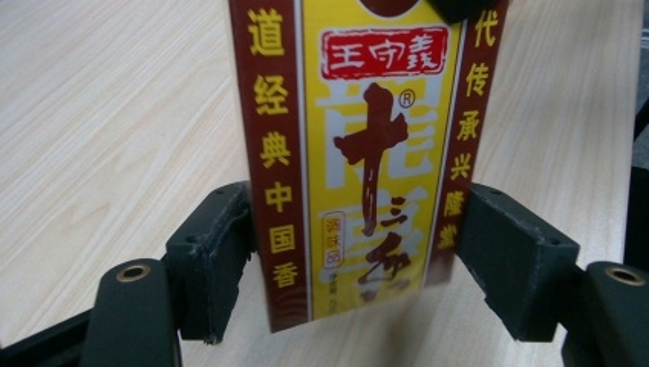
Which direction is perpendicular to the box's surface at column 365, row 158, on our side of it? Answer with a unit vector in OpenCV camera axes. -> x=0.24, y=0.43, z=-0.87
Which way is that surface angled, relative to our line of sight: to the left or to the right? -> right
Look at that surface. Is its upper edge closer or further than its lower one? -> closer
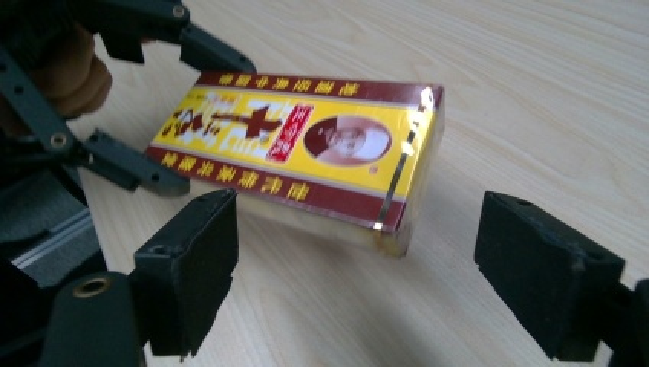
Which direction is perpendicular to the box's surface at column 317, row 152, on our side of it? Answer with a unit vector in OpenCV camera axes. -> x=-0.30, y=-0.50, z=-0.81
